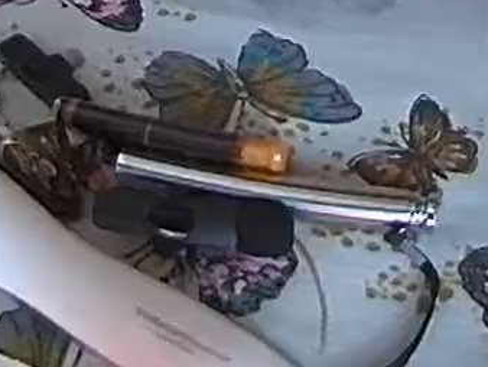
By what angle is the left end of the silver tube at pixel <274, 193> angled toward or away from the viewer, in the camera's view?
away by 8°
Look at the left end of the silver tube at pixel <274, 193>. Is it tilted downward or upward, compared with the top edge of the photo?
up
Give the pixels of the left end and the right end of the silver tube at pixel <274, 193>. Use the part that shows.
<115, 157> and <437, 215>
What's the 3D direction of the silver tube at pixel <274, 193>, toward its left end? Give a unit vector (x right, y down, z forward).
[-0.97, -0.19, 0.16]
